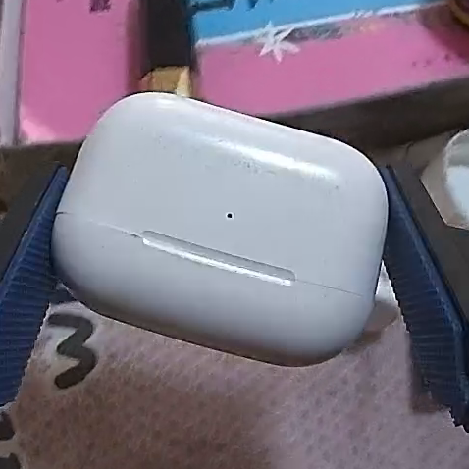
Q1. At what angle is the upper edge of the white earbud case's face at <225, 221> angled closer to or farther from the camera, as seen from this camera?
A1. farther from the camera by 14°

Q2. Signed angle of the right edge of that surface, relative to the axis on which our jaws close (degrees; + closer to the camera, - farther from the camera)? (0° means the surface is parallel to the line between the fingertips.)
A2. -4

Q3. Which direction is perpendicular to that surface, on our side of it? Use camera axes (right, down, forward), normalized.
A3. (0.09, -0.22, -0.97)

